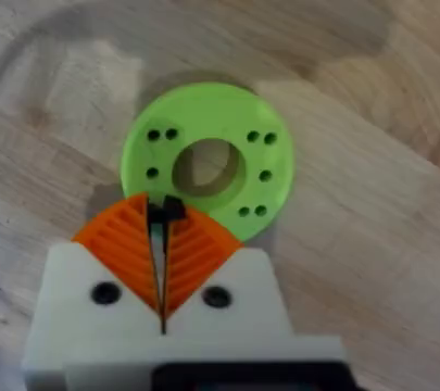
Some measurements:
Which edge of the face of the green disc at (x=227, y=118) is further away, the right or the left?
right

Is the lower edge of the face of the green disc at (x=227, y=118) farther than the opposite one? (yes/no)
yes

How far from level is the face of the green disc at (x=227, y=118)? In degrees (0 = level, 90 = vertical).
1°

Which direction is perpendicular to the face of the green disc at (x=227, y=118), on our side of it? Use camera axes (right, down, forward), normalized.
(0.19, 0.34, -0.92)

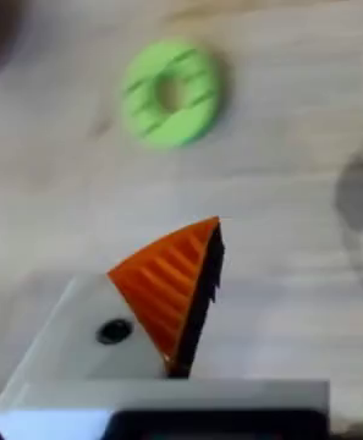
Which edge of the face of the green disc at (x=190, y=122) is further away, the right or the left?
left

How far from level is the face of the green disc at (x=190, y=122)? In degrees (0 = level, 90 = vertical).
2°

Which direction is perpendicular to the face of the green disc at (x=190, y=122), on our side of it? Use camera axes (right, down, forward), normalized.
(-0.52, 0.15, -0.84)

